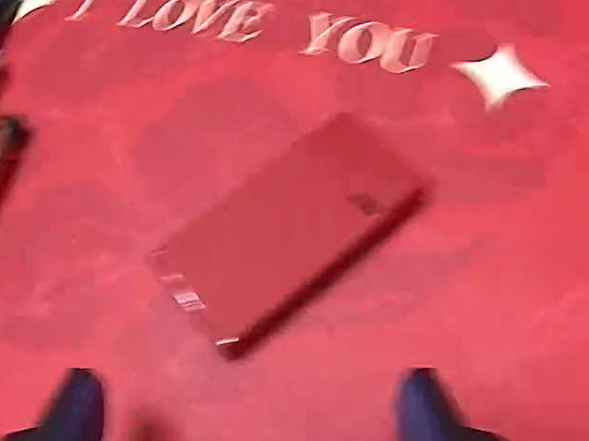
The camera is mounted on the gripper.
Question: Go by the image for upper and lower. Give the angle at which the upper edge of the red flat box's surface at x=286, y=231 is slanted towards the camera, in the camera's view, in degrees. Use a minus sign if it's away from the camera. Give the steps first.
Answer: Normal (right, down, forward): [-0.11, -0.44, -0.89]
Result: -25

